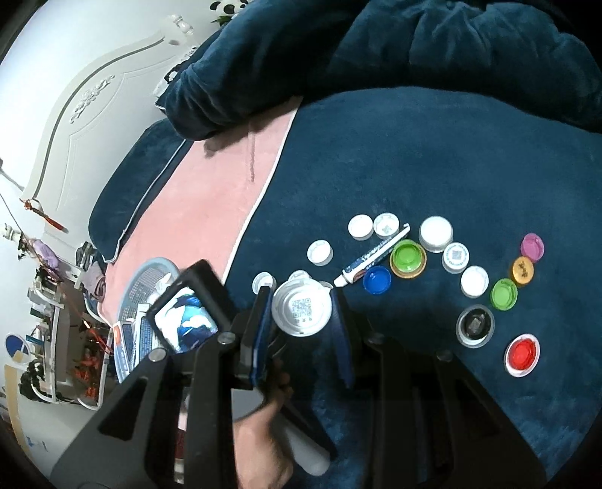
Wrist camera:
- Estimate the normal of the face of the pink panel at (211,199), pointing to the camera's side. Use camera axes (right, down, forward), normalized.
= x=-0.42, y=-0.44, z=-0.80
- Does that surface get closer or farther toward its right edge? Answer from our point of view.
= Closer.
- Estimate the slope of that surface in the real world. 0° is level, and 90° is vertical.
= 3 deg.
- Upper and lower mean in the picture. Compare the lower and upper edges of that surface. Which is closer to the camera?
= Lower.
